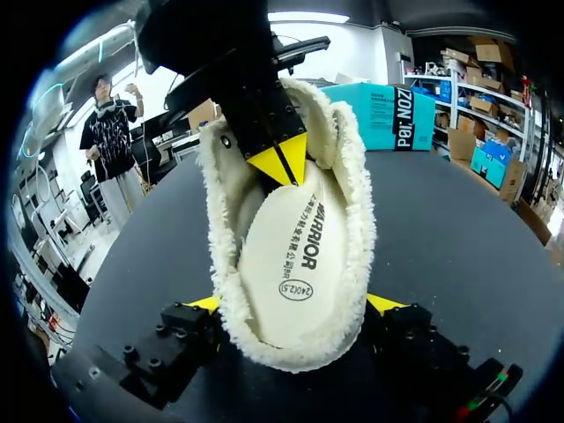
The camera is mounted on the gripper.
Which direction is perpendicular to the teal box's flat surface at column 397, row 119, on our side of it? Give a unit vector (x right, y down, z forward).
[0.13, 0.56, -0.82]
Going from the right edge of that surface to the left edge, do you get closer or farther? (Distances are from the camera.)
Closer.
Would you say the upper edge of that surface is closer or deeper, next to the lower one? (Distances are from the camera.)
Closer.
